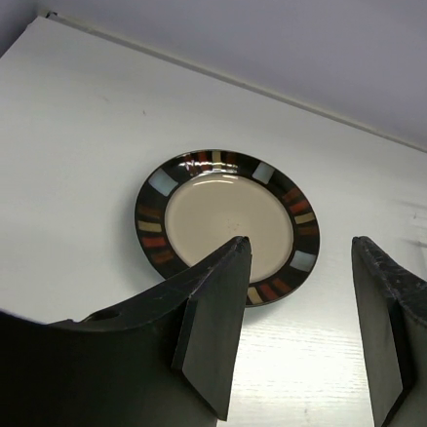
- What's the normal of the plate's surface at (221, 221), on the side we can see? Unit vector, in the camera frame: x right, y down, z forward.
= [0.21, -0.58, -0.78]
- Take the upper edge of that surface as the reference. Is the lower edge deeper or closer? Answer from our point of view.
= closer
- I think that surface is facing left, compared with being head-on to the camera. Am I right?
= no
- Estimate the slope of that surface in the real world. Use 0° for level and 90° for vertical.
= 2°
